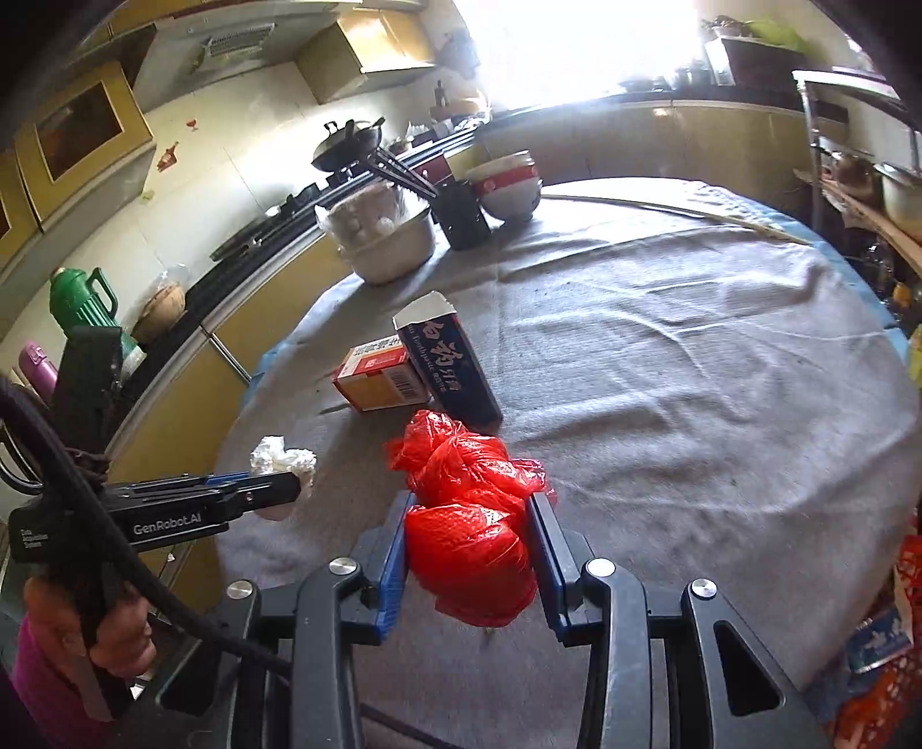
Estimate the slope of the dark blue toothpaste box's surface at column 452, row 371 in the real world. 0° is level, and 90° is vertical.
82°
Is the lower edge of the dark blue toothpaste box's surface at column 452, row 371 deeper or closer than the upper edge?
Deeper
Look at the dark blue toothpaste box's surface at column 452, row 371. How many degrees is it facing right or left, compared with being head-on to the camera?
6° left
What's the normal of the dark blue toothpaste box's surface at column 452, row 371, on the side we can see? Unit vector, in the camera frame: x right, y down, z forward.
x=-0.07, y=0.55, z=-0.83
